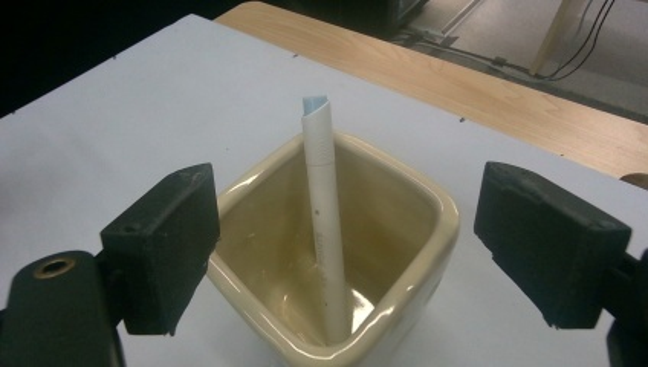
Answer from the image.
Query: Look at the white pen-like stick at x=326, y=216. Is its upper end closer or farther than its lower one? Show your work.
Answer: Ends: upper x=315, y=97; lower x=338, y=343
Axis, lower to upper (right, down, forward): (-0.09, -0.96, -0.28)
Result: Closer
